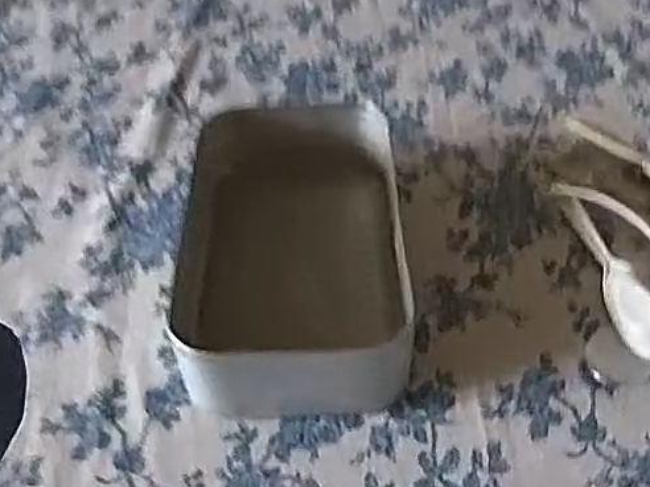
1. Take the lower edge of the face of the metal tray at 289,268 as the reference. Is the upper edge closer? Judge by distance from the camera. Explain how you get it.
Normal (right, down, forward): [0.01, -0.71, -0.70]
Result: nope
